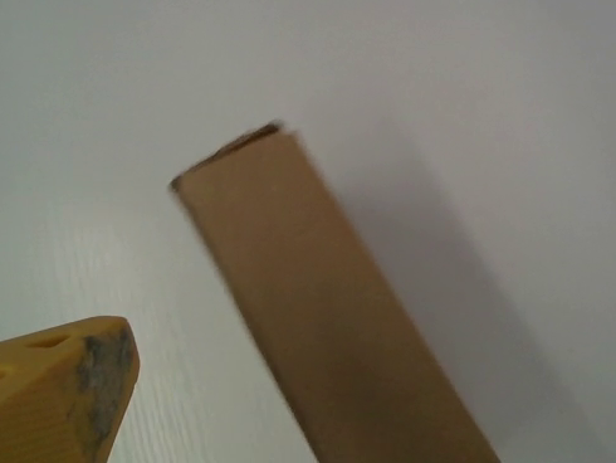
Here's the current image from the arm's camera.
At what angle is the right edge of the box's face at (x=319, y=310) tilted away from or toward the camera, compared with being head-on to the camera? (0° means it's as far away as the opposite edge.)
Toward by 2°
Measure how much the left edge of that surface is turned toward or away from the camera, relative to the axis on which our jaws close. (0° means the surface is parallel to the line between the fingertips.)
Toward by 5°
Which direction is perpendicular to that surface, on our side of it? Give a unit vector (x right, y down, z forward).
(-0.05, -0.19, -0.98)
